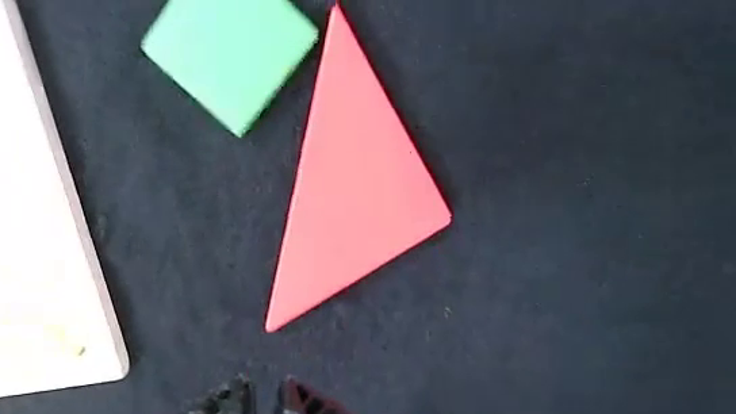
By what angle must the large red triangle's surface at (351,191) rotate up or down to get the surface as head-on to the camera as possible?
Turn it up by 13 deg

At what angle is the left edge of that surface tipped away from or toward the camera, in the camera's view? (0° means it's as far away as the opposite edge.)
Toward by 2 deg

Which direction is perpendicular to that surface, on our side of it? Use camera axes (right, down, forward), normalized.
(0.05, 0.24, -0.97)

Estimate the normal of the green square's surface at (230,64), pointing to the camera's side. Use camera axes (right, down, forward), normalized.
(0.07, 0.19, -0.98)

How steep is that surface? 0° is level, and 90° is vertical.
2 deg

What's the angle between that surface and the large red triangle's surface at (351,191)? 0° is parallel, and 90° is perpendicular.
3 deg

